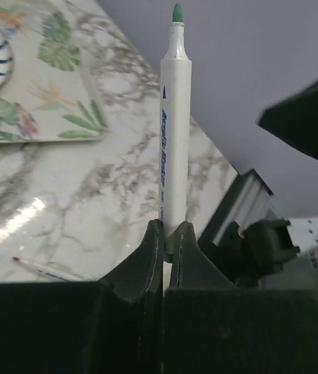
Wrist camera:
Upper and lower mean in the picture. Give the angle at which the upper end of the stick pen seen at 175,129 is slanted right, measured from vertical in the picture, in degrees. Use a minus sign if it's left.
1

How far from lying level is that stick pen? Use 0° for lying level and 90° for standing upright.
37 deg

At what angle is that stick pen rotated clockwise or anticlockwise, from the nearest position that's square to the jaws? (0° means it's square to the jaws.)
2 deg clockwise

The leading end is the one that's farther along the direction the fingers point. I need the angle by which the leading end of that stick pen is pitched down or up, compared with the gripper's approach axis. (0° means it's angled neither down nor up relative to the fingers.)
57 deg up

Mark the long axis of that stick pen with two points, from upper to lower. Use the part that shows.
177,4 and 173,238

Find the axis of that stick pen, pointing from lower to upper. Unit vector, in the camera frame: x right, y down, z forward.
[0.00, -0.96, -0.29]

